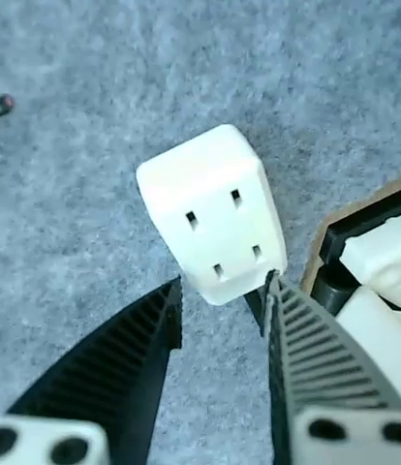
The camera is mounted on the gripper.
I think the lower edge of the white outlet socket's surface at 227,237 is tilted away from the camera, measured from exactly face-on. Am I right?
Yes
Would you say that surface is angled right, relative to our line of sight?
Yes
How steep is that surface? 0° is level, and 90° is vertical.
4 degrees
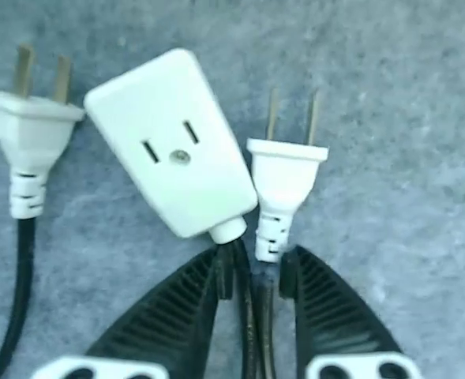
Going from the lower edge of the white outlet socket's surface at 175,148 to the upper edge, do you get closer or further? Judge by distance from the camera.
Closer
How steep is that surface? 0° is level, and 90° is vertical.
12 degrees
